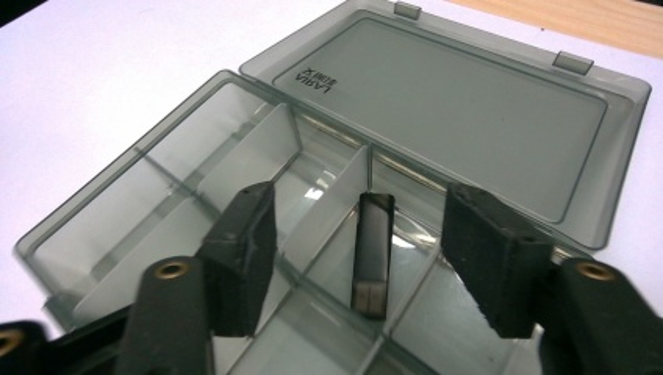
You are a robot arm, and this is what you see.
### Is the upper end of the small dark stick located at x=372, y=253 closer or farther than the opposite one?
farther

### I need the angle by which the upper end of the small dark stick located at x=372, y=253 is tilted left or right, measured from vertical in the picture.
6 degrees right

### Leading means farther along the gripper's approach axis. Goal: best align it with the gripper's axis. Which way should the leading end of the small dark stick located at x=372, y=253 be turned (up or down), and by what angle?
turn it 45 degrees down

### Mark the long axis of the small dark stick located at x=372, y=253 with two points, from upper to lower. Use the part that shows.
x=378, y=193 and x=366, y=317

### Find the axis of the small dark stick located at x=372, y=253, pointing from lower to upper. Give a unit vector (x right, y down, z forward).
[0.15, -0.88, 0.45]

